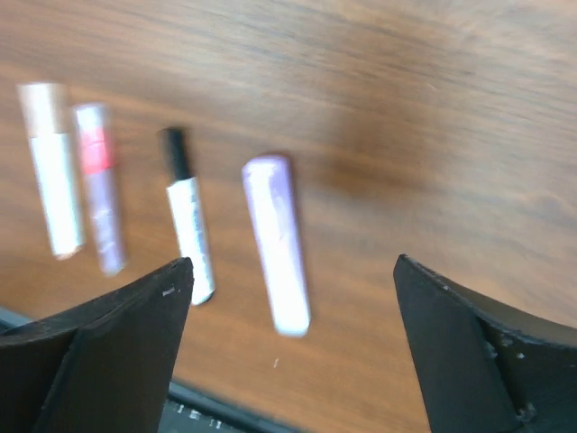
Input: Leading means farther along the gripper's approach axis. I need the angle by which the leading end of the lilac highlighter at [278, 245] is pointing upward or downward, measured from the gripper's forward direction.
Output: Up by 66°.
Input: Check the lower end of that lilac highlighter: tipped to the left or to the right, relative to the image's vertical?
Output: Right.
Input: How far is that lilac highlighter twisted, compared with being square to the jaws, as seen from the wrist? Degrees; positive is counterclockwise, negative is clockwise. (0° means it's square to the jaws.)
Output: 8
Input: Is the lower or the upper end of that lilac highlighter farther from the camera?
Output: Lower.
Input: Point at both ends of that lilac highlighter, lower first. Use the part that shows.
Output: [294, 337] and [263, 155]
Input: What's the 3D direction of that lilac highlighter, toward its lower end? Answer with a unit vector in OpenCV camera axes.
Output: (0.14, 0.90, 0.42)
